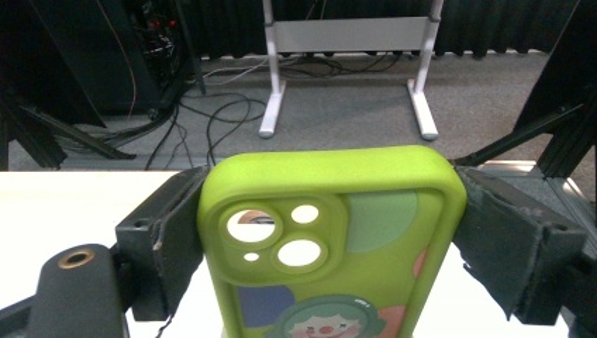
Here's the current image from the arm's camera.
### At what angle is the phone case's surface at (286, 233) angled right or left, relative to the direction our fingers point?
5° right

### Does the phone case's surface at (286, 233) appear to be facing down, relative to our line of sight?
yes

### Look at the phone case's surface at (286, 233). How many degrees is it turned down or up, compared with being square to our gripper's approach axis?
12° down

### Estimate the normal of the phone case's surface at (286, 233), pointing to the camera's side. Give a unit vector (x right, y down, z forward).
(0.08, 0.50, -0.86)

